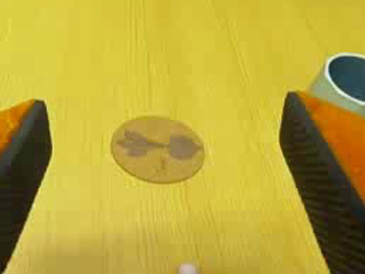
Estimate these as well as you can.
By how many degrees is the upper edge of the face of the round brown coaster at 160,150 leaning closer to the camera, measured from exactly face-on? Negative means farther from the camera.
-32
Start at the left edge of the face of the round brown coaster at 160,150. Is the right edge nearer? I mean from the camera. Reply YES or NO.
NO
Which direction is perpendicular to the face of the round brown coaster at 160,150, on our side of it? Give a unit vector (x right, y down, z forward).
(0.26, -0.54, -0.80)
